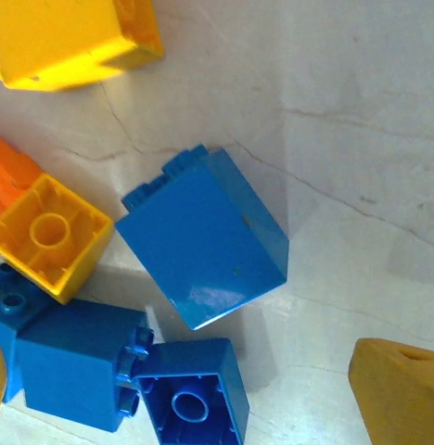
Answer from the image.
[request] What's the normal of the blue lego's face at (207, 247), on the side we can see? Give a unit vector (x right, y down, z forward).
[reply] (-0.18, 0.29, -0.94)
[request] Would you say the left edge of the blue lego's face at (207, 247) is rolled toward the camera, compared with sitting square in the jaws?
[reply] No.
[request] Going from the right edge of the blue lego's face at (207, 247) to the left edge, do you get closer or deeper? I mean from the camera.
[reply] Deeper.
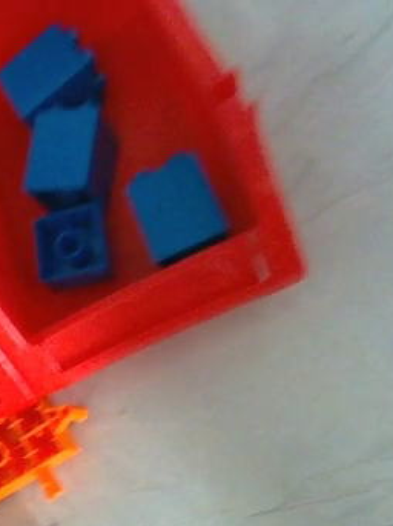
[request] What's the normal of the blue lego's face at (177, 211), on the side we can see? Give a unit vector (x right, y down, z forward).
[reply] (-0.17, -0.30, -0.94)
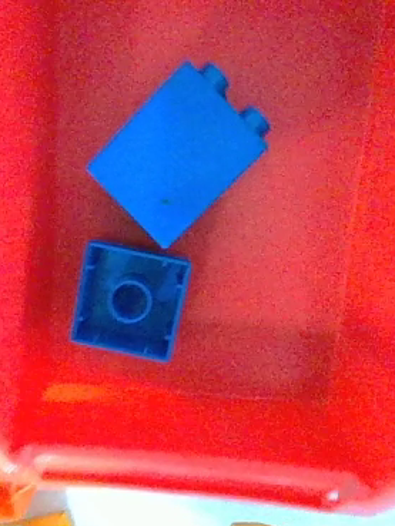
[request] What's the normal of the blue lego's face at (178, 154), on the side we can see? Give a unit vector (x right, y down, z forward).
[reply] (-0.04, 0.08, -1.00)
